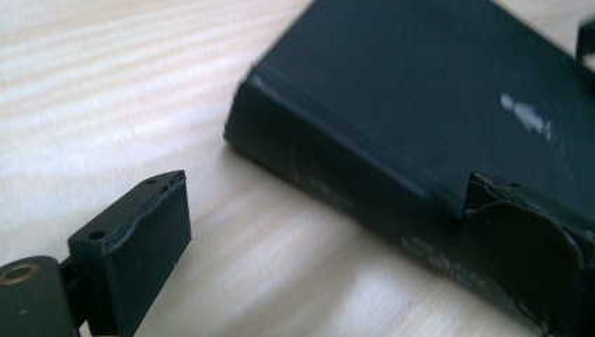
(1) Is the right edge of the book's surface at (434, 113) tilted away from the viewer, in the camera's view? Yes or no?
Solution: yes
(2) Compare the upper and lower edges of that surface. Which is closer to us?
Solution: lower
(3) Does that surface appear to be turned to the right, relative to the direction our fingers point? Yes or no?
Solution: yes
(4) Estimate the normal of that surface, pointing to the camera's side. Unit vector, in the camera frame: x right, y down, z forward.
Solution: [0.29, -0.39, -0.87]
